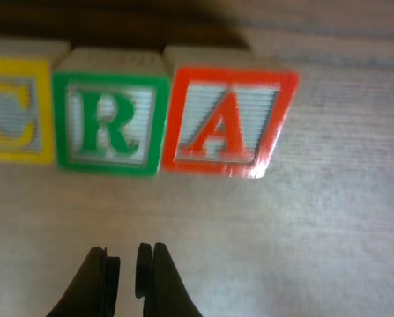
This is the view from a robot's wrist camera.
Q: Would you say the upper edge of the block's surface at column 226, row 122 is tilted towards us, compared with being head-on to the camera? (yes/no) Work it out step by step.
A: Normal (right, down, forward): x=0.18, y=0.51, z=-0.84
Result: yes
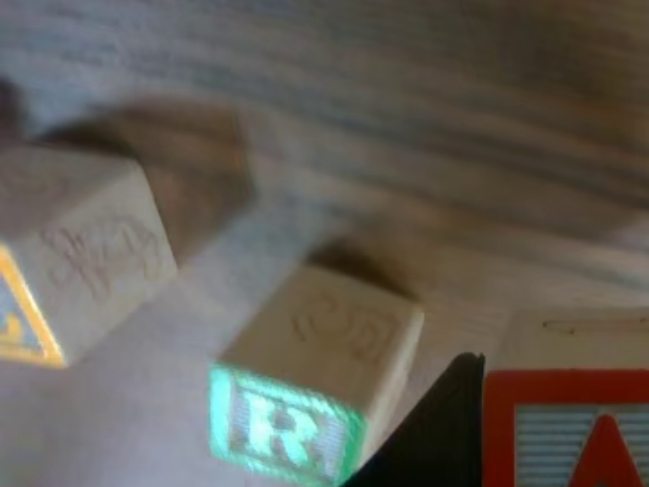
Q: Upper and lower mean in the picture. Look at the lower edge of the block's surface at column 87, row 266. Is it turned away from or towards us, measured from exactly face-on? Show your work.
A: Normal (right, down, forward): x=0.89, y=0.14, z=-0.44
Result: away from us
